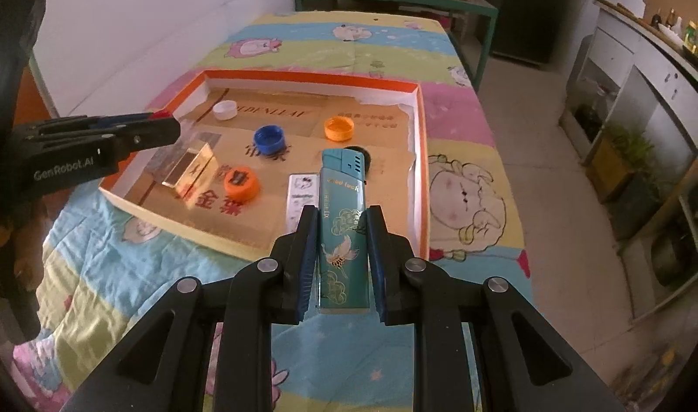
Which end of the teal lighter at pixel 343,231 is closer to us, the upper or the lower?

The lower end.

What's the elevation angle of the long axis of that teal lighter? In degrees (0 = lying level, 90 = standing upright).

11 degrees.

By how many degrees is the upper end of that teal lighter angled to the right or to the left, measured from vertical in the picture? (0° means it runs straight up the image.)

0 degrees.

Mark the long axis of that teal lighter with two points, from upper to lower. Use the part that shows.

343,148 and 342,312

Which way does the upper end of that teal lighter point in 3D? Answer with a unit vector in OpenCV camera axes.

[-0.01, -0.91, 0.40]

